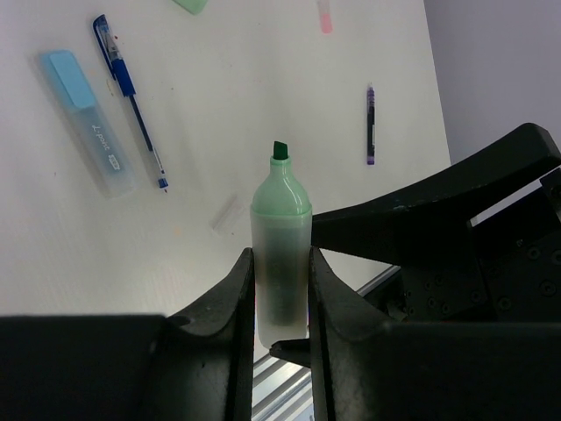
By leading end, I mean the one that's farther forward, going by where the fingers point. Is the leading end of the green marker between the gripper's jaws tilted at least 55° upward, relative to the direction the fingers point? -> Yes
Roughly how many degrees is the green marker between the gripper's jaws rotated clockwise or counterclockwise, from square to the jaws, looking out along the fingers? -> 0°
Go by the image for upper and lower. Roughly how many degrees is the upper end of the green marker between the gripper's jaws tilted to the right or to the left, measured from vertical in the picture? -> 1° left
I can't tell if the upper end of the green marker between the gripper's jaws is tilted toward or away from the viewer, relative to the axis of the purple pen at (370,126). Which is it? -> Toward
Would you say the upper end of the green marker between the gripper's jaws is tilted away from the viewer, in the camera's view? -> No
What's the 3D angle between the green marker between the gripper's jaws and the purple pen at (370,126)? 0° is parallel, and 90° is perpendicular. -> 32°
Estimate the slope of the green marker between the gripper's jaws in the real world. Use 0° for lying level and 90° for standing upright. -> 22°
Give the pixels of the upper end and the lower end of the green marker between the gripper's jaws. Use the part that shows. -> (279,141) and (282,348)
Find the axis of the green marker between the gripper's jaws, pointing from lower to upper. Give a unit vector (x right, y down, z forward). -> (-0.01, -0.88, -0.47)
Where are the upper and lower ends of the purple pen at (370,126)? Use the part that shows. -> (370,86) and (370,165)
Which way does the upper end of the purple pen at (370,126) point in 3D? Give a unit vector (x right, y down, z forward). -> (0.02, -1.00, 0.06)
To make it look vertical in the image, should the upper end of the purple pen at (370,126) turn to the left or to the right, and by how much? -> 0°
